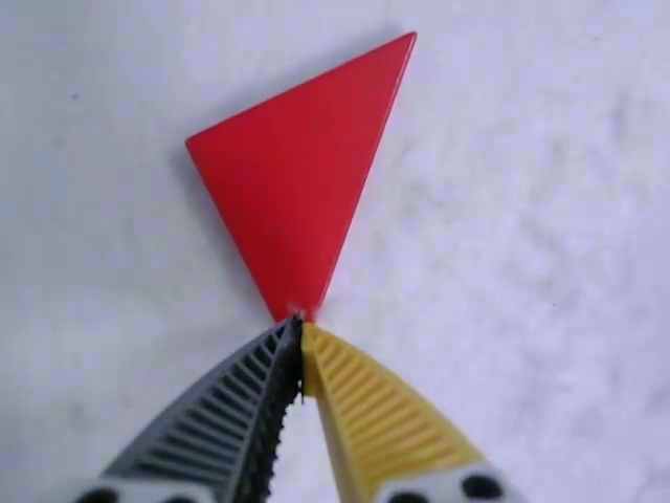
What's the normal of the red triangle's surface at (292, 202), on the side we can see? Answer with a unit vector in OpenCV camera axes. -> (0.00, 0.11, -0.99)
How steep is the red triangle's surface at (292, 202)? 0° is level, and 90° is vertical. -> 2°
